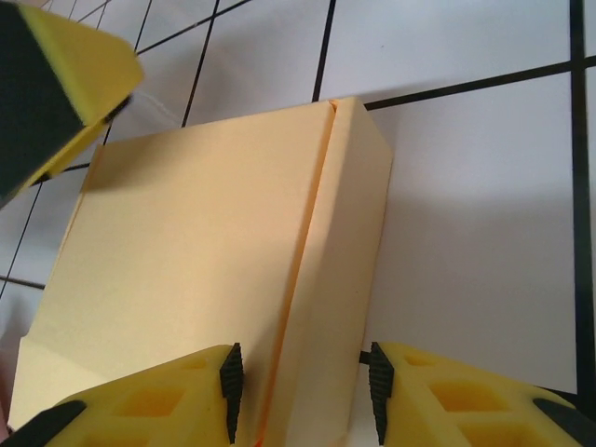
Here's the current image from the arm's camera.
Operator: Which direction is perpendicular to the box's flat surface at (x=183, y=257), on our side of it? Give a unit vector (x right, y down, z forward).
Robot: x=-0.53, y=-0.31, z=-0.79
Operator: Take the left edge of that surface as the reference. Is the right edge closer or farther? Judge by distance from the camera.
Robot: Closer.
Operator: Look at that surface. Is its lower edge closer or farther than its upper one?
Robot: Closer.
